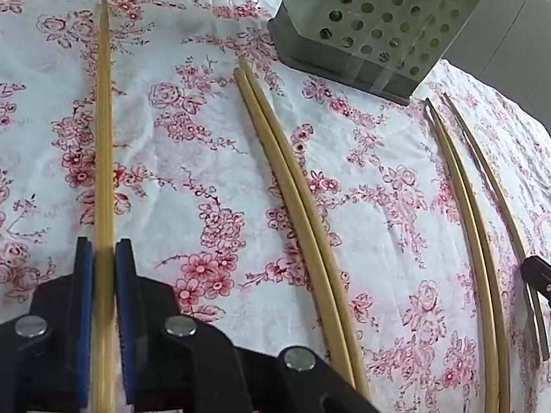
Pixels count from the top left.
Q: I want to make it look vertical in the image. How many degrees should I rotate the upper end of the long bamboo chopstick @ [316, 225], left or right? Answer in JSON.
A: {"turn": "right", "degrees": 20}
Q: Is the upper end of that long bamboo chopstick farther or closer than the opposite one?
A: Farther
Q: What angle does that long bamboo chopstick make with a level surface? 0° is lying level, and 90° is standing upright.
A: 0 deg
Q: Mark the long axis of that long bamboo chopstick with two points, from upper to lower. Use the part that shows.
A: [240, 57] and [364, 399]
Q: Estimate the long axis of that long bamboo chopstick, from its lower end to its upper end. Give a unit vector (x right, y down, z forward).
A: x=-0.32, y=-0.85, z=0.42
